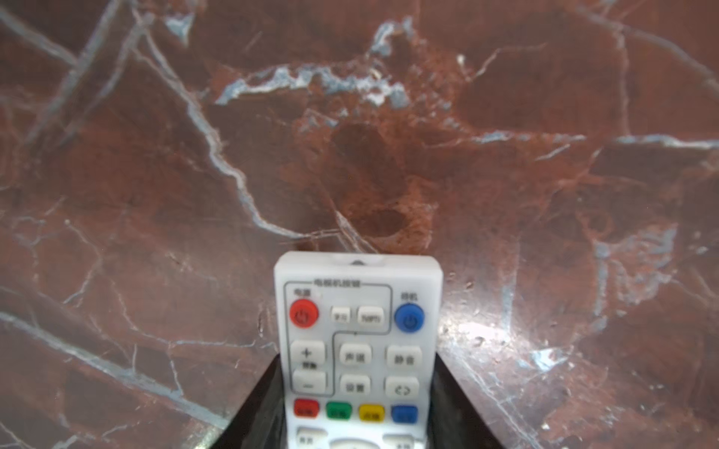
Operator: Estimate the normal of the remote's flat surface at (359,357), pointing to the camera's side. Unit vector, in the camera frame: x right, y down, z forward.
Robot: (-0.03, 0.24, -0.97)
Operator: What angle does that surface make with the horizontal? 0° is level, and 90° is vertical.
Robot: 4 degrees
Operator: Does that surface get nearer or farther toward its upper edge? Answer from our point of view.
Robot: Nearer
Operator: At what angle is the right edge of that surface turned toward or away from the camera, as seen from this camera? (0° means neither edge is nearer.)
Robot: Toward by 3 degrees
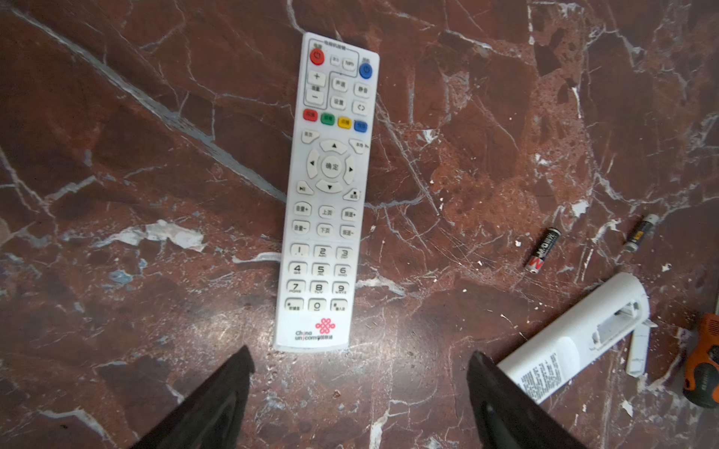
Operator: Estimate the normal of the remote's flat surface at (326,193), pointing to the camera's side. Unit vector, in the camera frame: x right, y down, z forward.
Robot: (0.28, 0.07, -0.96)
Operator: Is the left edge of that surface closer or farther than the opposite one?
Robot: Closer
